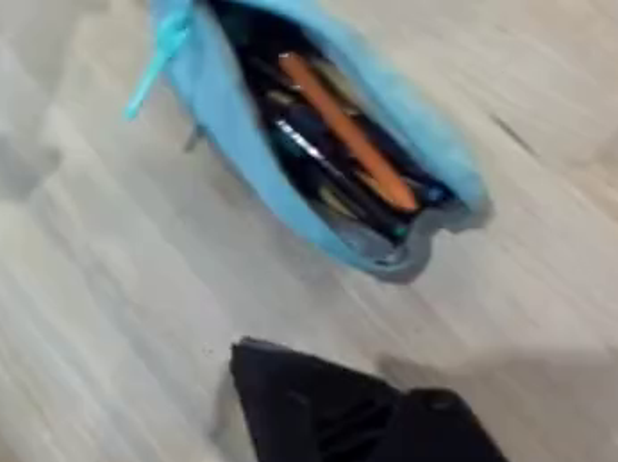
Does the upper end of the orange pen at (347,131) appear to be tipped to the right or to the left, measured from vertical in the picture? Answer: To the left.
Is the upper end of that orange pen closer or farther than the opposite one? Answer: Farther.
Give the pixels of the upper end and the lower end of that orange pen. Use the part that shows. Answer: (283,52) and (413,211)
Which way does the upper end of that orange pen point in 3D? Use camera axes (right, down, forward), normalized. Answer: x=-0.57, y=-0.79, z=0.22
